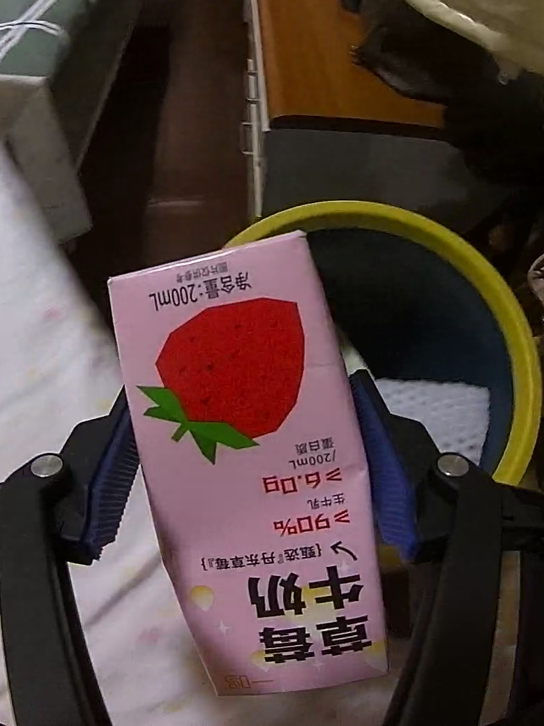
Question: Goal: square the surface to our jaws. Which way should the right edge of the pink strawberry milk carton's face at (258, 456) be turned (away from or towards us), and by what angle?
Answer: Turn it away from us by 7 deg.

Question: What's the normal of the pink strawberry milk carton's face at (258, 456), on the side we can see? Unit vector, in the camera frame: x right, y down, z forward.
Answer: (-0.04, -0.07, -1.00)

